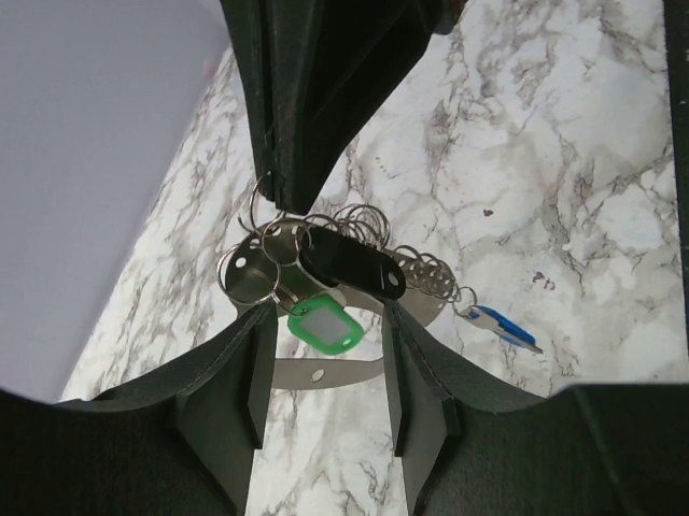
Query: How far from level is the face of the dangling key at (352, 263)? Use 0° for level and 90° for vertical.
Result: 64°
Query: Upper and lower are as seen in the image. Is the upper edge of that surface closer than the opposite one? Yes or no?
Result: No
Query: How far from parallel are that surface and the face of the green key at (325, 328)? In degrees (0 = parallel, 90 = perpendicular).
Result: 73°
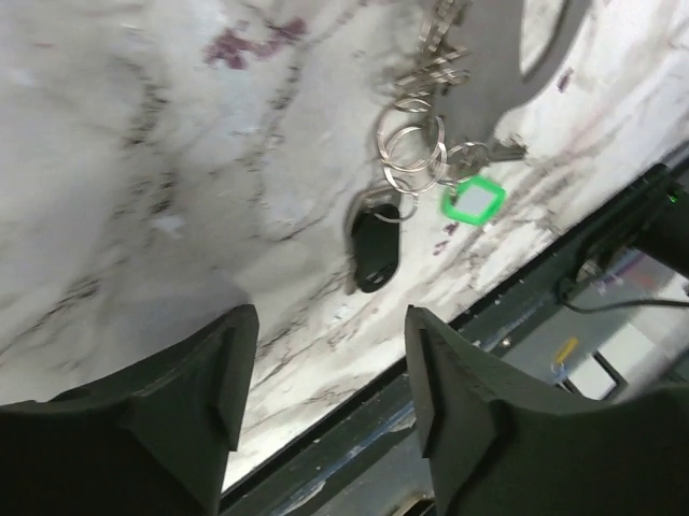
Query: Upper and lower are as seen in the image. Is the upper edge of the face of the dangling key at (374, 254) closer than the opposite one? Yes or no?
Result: Yes
